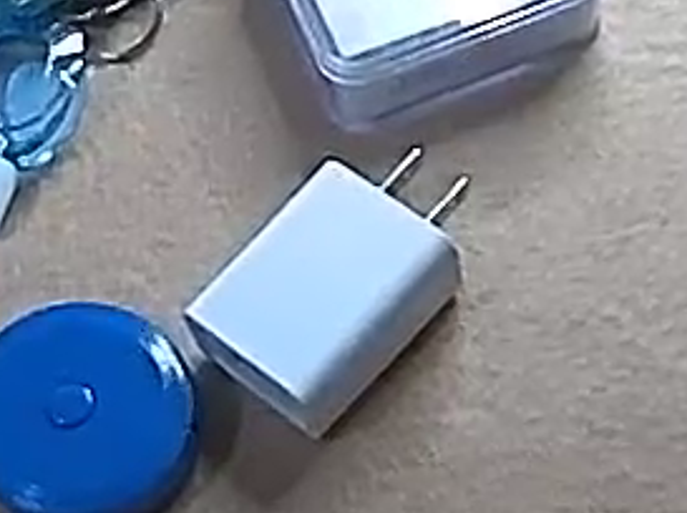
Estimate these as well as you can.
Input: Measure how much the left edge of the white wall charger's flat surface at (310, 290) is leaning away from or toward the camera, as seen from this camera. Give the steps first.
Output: Normal (right, down, forward): [-0.12, -0.46, -0.88]
Result: 9° away from the camera
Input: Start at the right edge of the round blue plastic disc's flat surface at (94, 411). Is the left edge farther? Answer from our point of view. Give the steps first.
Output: Normal (right, down, forward): [-0.12, -0.45, -0.89]
Result: yes
